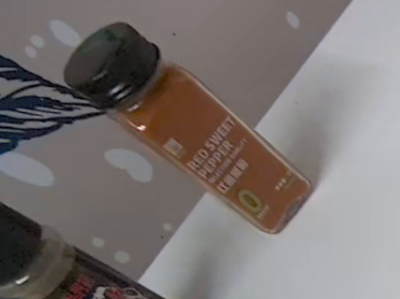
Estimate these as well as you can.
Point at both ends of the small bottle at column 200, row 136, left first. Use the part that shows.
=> column 83, row 41 and column 296, row 213
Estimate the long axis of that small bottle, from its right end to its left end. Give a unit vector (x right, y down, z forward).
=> (-0.72, -0.60, -0.35)
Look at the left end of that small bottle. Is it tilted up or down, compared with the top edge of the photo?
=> up
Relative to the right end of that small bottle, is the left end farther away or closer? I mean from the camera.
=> closer
